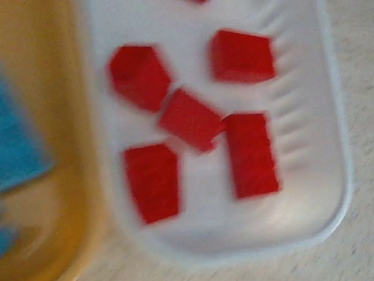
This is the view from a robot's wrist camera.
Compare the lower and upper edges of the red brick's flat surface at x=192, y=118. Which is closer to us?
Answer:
the lower edge
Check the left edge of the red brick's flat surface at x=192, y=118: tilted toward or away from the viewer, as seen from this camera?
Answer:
toward
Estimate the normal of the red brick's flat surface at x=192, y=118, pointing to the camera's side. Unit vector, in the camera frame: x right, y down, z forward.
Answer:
(0.39, -0.23, -0.89)
